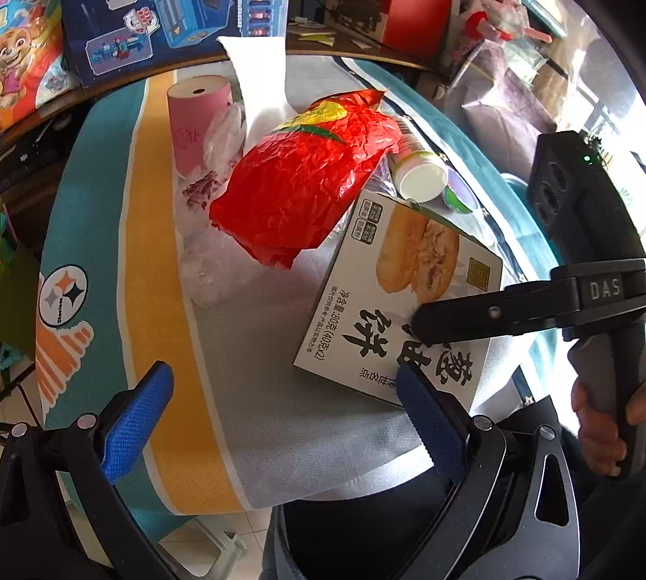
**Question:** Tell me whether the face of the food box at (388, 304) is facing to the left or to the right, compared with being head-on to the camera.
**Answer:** To the right.

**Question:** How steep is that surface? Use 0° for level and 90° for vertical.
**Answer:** 15°.

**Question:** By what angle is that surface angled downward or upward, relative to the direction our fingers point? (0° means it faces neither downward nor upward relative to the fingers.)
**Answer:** Upward by 26°.

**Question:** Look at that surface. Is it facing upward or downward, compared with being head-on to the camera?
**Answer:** Upward.

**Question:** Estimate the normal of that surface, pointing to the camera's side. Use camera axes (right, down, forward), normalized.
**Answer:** [0.09, -0.19, -0.98]

